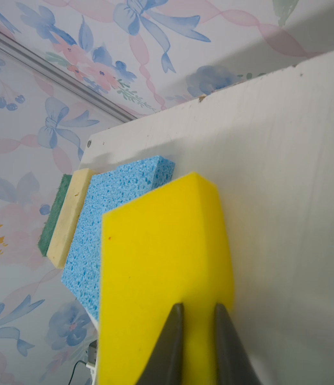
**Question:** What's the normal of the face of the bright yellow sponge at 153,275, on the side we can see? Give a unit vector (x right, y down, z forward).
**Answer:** x=-0.66, y=-0.29, z=-0.69

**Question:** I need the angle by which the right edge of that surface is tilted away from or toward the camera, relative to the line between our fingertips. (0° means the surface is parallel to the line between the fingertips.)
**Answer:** 34 deg toward

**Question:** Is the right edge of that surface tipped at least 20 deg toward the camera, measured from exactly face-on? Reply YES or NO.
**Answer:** YES

